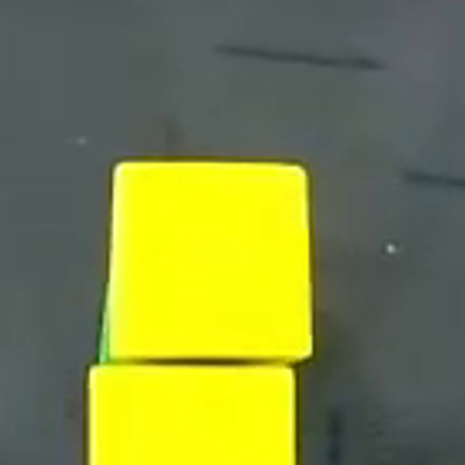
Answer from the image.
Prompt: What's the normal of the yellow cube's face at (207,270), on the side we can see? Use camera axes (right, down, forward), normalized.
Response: x=0.08, y=-0.24, z=-0.97

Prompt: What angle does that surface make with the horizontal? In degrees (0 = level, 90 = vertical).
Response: 2 degrees.

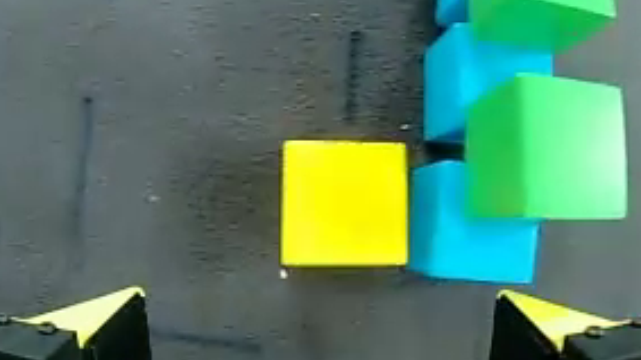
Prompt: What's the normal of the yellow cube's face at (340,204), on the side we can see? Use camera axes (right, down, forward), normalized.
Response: x=0.07, y=-0.08, z=-0.99

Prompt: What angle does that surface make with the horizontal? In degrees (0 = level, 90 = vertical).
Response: 1 degree.

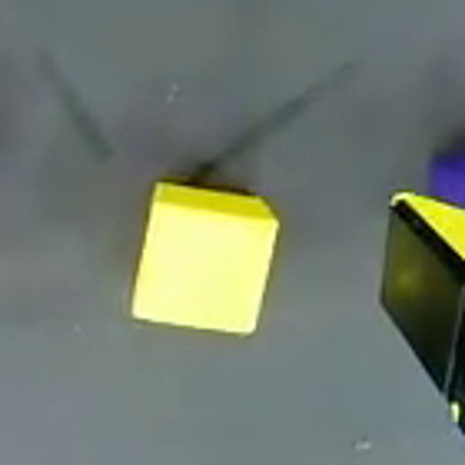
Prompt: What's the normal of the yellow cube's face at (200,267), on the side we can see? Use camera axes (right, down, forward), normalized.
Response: x=0.08, y=0.26, z=-0.96

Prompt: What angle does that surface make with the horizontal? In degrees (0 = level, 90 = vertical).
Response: 1 degree.

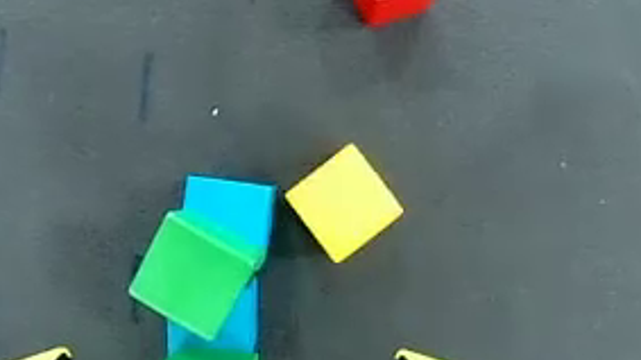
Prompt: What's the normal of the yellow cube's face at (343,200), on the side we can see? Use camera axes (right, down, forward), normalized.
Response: x=0.02, y=-0.06, z=-1.00

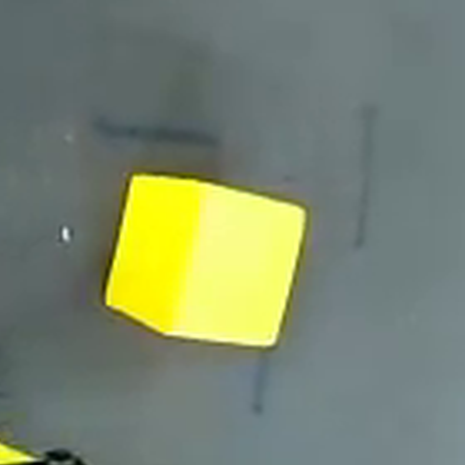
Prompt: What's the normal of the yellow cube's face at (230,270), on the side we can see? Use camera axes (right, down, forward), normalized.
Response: x=0.58, y=0.17, z=-0.80

